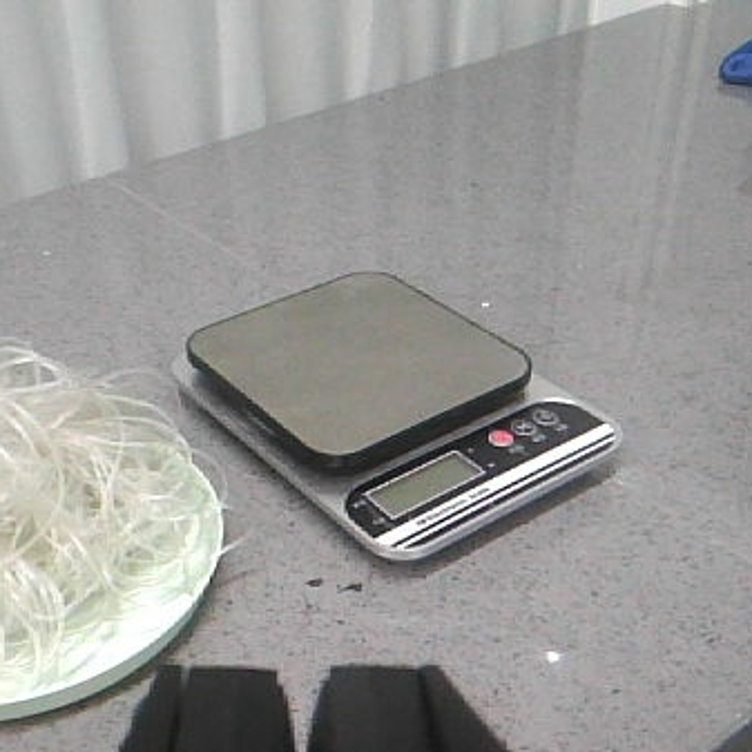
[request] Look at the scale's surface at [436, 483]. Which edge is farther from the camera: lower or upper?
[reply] upper
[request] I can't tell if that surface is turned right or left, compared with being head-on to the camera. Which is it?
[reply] right
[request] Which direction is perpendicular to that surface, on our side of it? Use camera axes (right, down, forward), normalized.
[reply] [0.07, -0.80, -0.60]
